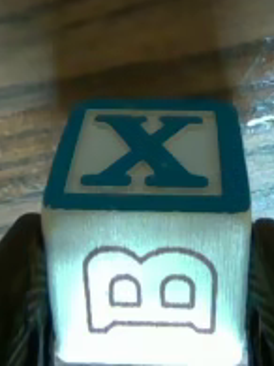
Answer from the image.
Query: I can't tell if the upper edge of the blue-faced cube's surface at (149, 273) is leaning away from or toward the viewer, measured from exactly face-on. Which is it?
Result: Toward the viewer
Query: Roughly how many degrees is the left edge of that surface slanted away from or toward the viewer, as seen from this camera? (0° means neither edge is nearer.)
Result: Away from the viewer by 4°
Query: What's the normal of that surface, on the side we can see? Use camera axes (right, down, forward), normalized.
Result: x=-0.08, y=0.49, z=-0.87
